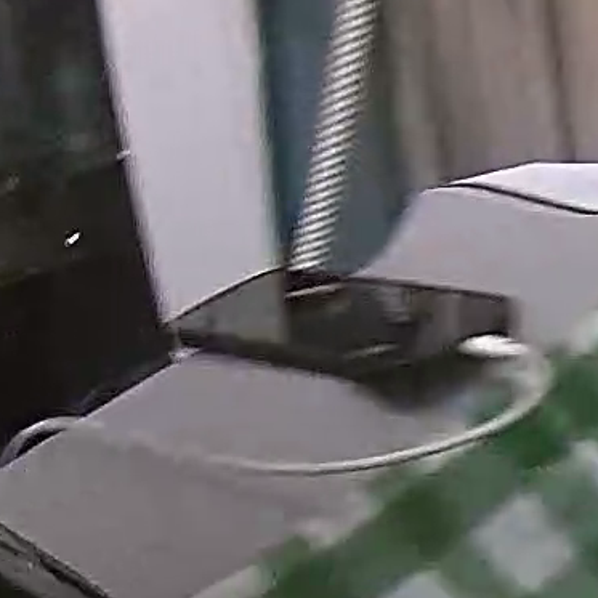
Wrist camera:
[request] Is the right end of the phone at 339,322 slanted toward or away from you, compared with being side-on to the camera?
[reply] toward
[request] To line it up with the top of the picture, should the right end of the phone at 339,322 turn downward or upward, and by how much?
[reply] turn it up by 2°
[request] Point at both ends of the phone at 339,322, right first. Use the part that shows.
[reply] 509,329 and 171,320
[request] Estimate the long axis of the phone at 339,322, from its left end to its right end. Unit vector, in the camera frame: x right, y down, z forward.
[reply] (0.82, 0.04, -0.57)
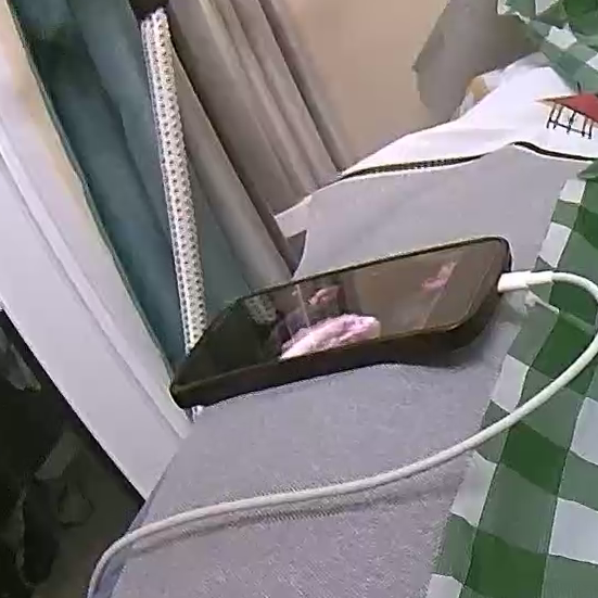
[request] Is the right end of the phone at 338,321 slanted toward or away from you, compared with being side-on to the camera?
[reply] toward
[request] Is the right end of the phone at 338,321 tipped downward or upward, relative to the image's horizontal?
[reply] up
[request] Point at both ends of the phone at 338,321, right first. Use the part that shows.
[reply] 514,280 and 167,377
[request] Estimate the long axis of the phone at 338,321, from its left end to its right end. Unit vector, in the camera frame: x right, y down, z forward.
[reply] (0.87, -0.21, -0.45)
